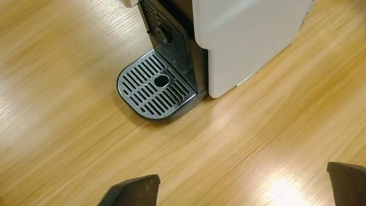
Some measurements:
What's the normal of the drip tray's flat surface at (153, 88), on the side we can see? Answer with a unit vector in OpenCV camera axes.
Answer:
[-0.07, -0.48, -0.88]
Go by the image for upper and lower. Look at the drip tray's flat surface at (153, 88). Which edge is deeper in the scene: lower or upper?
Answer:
The upper edge.
